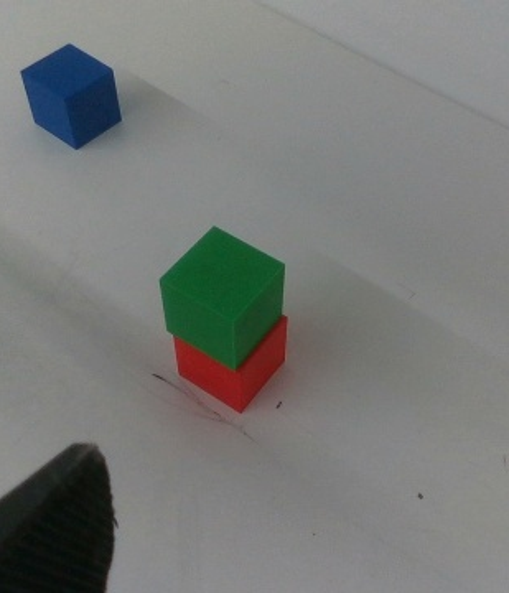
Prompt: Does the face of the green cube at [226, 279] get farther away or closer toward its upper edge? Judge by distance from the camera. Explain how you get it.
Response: Normal (right, down, forward): (-0.01, -0.54, -0.84)
Result: Farther away.

